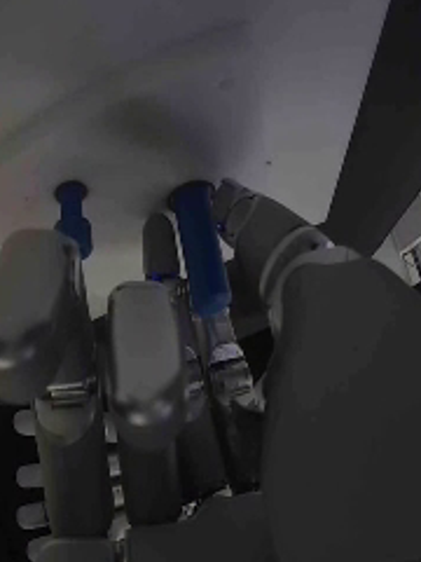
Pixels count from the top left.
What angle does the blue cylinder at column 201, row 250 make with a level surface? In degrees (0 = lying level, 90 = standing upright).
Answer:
83 degrees
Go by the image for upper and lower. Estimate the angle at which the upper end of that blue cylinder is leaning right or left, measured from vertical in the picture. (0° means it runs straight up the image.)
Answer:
12 degrees left
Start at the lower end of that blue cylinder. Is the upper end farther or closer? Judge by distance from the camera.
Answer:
Farther
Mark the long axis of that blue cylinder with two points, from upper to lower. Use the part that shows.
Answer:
column 187, row 184 and column 216, row 315
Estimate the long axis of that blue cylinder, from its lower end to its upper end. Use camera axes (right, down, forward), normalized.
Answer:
(-0.27, -0.94, 0.19)
